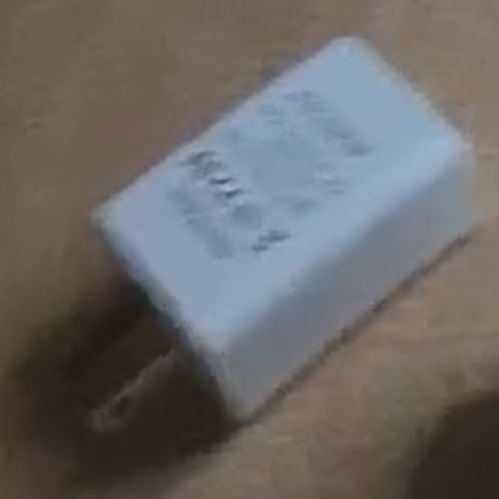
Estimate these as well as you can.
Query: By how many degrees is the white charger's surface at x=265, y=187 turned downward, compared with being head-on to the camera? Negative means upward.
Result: -39
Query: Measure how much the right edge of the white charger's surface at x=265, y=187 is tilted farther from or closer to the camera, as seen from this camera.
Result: 15 degrees closer
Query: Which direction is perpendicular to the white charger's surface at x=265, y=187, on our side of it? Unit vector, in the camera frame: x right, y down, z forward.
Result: x=-0.22, y=-0.58, z=-0.78
